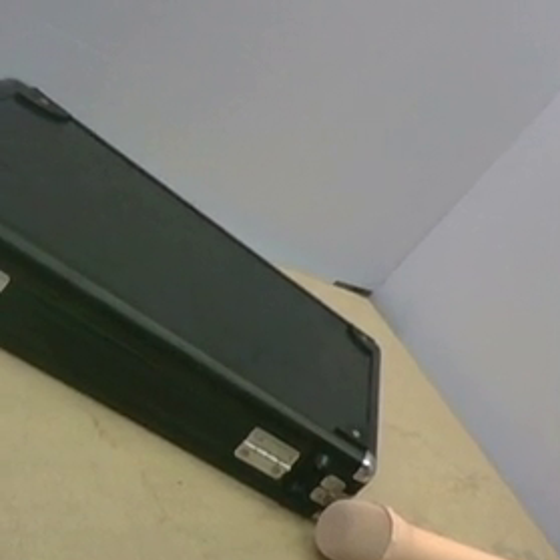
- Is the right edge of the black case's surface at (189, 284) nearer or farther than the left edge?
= Farther.
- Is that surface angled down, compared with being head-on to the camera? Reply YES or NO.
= NO
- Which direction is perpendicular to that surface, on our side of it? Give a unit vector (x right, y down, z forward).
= [0.60, -0.72, -0.36]
